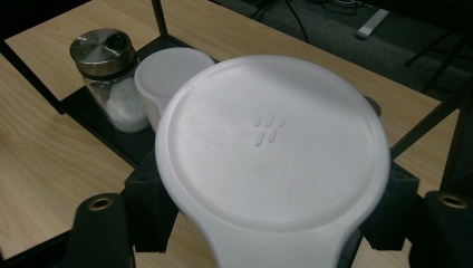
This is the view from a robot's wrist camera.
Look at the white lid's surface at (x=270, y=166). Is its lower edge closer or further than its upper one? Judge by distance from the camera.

closer

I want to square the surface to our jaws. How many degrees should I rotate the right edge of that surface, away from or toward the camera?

turn it away from the camera by 2°

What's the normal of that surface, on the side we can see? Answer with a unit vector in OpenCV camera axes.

x=-0.02, y=-0.51, z=-0.86

